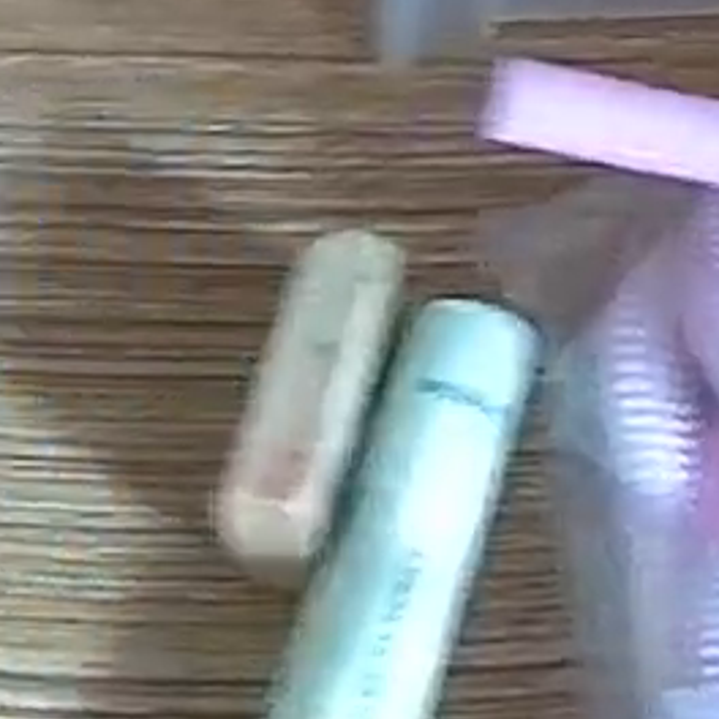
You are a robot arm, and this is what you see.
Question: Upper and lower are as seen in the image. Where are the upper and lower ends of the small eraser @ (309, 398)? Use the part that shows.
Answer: (363, 230) and (255, 566)

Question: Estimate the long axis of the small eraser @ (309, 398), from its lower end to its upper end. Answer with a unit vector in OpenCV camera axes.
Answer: [0.28, -0.90, 0.35]

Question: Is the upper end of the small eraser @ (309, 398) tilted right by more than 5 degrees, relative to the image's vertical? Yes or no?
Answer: yes

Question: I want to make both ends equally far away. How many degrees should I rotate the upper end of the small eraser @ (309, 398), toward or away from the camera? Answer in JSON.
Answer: {"turn": "toward", "degrees": 19}

